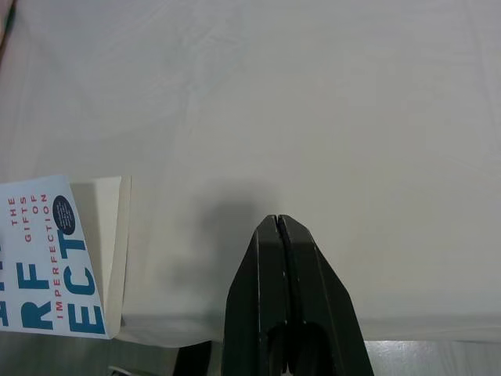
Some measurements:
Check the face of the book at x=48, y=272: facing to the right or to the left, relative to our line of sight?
left
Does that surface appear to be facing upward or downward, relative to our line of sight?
down
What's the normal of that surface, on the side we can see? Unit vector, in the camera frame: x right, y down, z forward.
x=-0.35, y=0.08, z=-0.93
